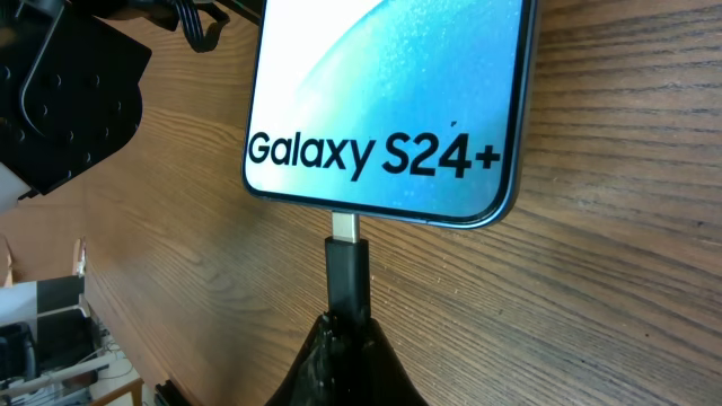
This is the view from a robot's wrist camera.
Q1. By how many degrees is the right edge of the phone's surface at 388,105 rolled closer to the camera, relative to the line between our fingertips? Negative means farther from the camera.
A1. 26

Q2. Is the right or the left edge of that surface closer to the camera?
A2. the right edge

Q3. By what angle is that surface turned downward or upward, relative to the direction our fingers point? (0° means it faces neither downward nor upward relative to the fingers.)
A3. 28° upward

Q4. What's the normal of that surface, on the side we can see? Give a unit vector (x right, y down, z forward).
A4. [-0.43, -0.06, -0.90]

